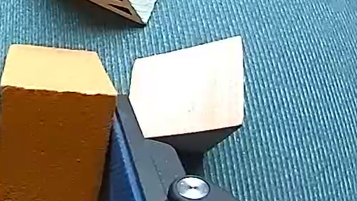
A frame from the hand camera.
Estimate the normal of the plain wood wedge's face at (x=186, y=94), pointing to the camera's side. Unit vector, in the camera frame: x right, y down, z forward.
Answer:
[-0.38, -0.38, -0.84]
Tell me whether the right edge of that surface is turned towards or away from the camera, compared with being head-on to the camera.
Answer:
towards
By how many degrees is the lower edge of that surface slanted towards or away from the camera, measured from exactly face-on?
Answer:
25° towards
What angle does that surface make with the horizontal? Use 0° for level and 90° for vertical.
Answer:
42°
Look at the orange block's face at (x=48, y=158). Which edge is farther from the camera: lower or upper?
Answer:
lower
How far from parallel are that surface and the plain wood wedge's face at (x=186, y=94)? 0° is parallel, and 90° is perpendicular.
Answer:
61°
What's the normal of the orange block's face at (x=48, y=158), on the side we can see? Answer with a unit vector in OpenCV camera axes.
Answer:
[0.31, 0.36, -0.88]
